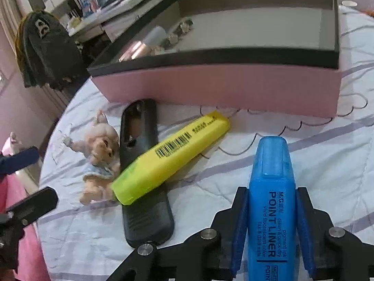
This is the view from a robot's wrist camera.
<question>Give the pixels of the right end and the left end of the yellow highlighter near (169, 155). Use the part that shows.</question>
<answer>(224, 114) and (117, 199)</answer>
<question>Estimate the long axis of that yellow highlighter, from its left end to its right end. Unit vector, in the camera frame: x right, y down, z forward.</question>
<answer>[0.79, -0.58, 0.22]</answer>
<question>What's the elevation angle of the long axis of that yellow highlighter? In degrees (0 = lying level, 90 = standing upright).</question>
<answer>11 degrees</answer>
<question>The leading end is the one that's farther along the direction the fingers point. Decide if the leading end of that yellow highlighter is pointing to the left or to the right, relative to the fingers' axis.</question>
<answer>Right</answer>
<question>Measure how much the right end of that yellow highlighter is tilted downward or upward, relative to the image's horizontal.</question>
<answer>38 degrees up</answer>
